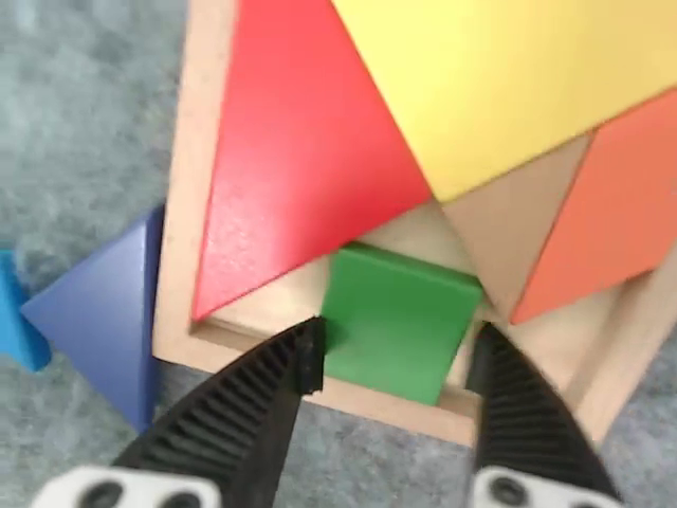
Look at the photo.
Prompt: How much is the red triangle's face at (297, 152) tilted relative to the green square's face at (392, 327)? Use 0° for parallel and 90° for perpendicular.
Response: 3 deg

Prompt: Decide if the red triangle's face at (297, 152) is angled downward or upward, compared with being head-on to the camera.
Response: downward

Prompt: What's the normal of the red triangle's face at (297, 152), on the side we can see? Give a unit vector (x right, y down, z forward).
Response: [-0.06, 0.35, -0.93]

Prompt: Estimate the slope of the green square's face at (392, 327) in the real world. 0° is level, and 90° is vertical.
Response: 2 deg

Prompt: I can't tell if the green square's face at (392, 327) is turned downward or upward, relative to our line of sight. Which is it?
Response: downward

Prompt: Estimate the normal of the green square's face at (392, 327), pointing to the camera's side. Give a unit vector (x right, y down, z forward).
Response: [-0.11, 0.35, -0.93]

